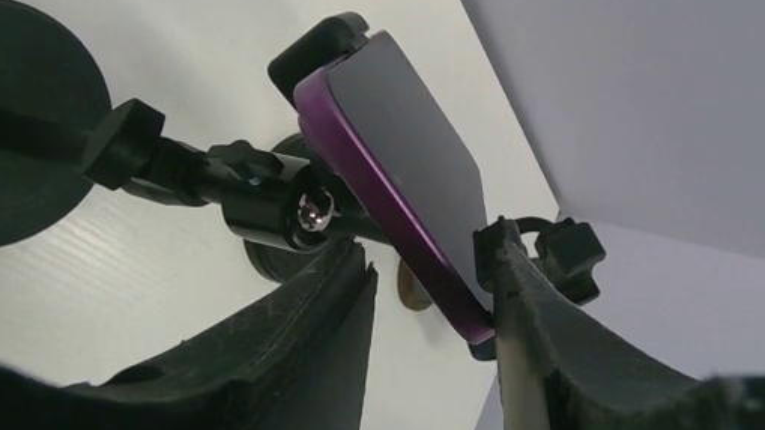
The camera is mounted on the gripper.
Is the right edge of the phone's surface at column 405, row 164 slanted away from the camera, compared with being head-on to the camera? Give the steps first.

Normal (right, down, forward): (0.81, -0.49, -0.34)
Result: yes

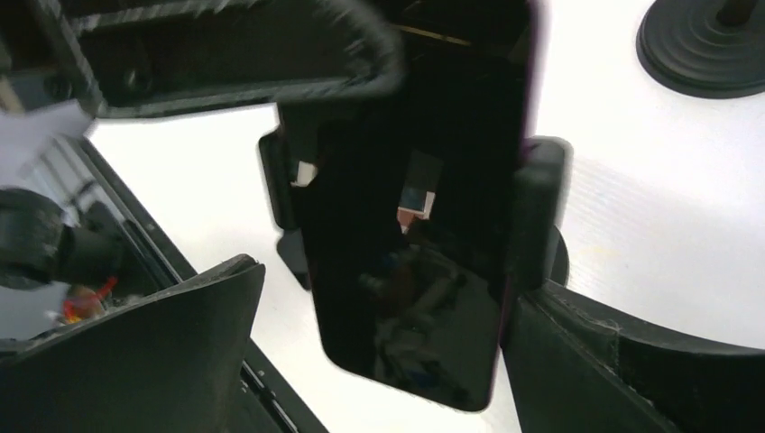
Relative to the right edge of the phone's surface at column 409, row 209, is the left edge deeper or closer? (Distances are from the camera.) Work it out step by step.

Normal (right, down, forward): (-0.38, 0.47, -0.80)
Result: deeper

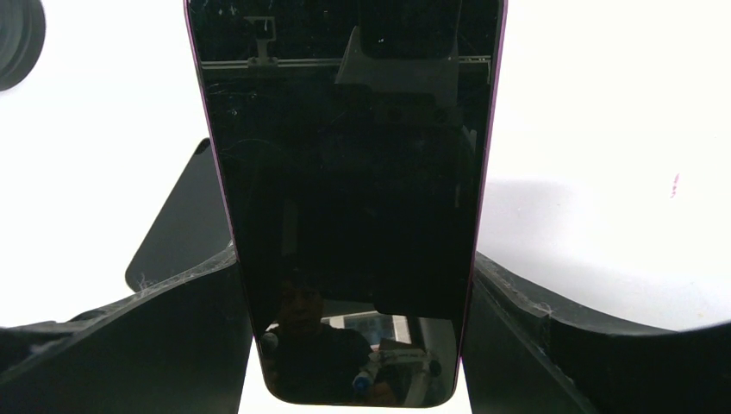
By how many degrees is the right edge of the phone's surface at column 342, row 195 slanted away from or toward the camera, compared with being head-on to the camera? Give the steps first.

Normal (right, down, forward): (-0.02, 0.41, -0.91)
Result: toward the camera by 5 degrees

